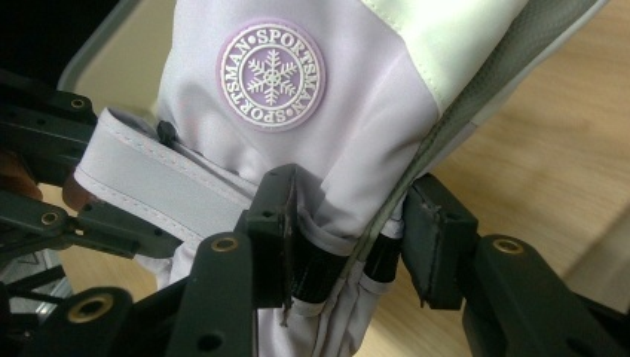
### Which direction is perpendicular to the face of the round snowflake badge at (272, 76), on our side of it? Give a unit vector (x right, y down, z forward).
[-0.11, 0.37, -0.92]

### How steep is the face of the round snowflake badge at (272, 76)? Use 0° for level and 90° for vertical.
47 degrees

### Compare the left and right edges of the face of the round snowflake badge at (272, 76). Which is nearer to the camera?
right

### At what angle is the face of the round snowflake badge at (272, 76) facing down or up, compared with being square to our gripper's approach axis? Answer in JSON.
{"direction": "down", "degrees": 4}

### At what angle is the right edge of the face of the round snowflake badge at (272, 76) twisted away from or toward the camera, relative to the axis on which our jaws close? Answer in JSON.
{"direction": "toward", "degrees": 7}

